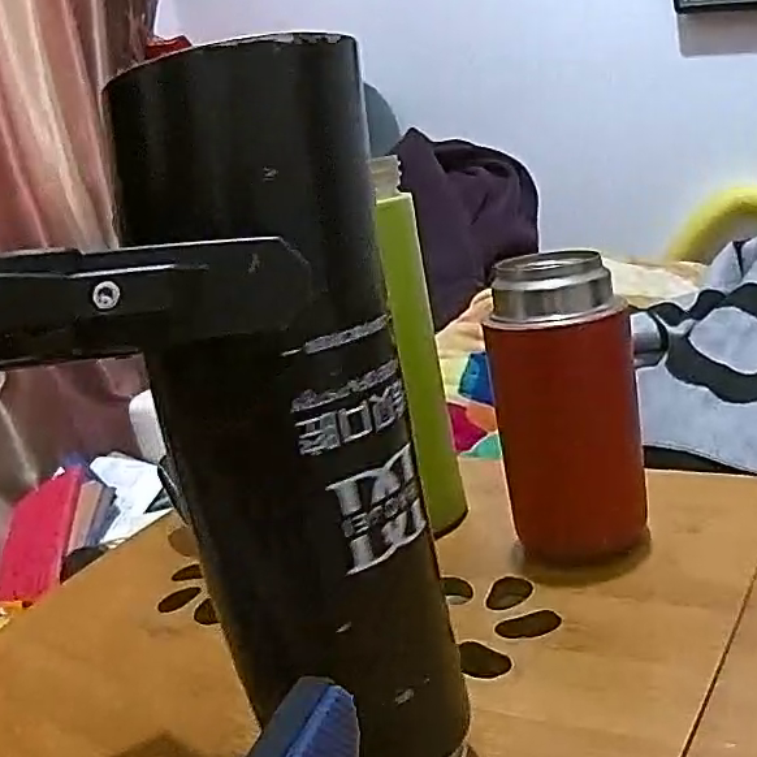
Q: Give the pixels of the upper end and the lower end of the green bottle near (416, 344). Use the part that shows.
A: (388, 156) and (450, 533)
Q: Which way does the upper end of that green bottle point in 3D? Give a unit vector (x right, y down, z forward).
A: x=-0.19, y=-0.95, z=-0.25
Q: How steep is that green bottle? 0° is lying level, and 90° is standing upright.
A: 89 deg.
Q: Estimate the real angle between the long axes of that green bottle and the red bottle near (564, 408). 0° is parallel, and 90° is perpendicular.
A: 1 deg.
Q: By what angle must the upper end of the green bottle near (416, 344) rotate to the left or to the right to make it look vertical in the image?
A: Turn it right by 9 deg.
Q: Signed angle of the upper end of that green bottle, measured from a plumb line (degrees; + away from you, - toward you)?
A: 1
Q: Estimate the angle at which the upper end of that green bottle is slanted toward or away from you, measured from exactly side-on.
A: Toward by 13 deg.
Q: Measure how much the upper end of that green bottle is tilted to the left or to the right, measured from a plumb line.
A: 0 deg.
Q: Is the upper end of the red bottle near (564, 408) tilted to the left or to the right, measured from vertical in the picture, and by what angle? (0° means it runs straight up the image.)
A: Left by 6 deg.
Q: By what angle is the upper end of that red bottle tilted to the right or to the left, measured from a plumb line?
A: 0 deg.
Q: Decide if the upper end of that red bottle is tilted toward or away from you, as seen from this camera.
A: Toward.
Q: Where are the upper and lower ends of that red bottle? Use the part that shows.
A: (548, 252) and (580, 563)
